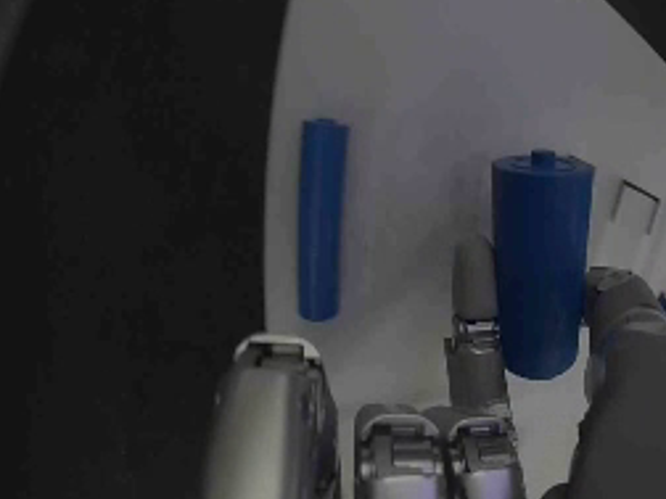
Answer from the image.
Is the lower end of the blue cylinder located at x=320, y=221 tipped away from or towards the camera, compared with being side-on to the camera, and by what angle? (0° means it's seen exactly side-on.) 9° away from the camera
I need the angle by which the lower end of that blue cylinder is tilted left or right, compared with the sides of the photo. 2° left
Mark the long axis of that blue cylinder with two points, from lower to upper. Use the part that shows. x=319, y=321 and x=327, y=119
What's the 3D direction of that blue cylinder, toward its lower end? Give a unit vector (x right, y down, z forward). [-0.02, 0.98, 0.21]
